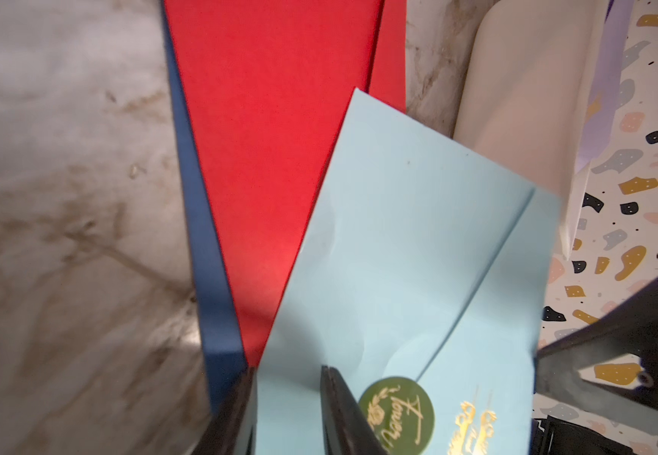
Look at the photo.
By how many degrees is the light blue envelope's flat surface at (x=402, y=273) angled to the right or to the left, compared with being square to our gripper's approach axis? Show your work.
Normal (right, down, forward): x=0.25, y=-0.09, z=-0.96
Fingers: x=-0.14, y=-0.43, z=0.89
Result: 7 degrees right.
